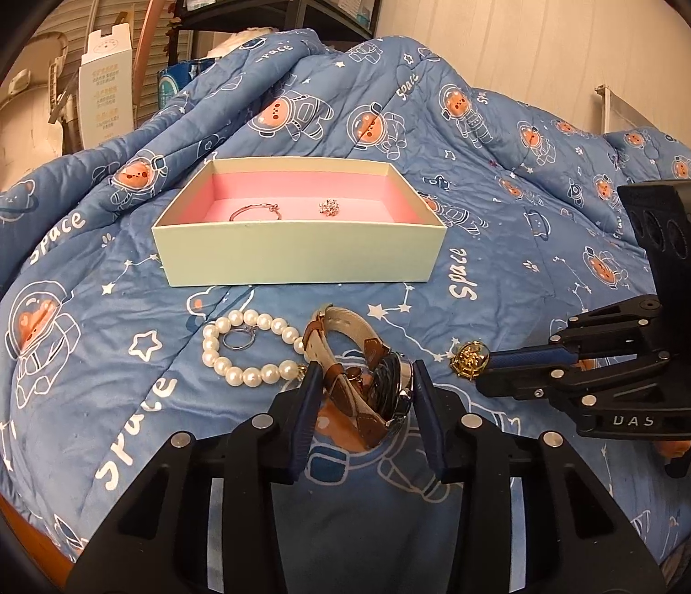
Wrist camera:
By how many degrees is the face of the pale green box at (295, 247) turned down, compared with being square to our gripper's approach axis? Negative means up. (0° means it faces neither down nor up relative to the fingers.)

28

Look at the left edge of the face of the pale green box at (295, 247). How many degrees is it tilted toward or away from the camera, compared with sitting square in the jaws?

toward the camera by 11°

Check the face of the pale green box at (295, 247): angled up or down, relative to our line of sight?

down

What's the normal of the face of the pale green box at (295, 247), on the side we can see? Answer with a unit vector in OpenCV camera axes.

[0.15, 0.68, -0.71]

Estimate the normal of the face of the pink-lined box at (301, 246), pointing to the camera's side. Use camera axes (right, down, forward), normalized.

[0.15, 0.68, -0.72]

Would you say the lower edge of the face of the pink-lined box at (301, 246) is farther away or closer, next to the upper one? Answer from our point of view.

farther away

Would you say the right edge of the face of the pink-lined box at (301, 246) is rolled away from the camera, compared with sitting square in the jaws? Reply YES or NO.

YES

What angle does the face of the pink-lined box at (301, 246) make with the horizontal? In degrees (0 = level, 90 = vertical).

88°

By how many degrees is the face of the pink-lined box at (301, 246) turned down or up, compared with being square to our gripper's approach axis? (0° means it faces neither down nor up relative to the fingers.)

down by 28°

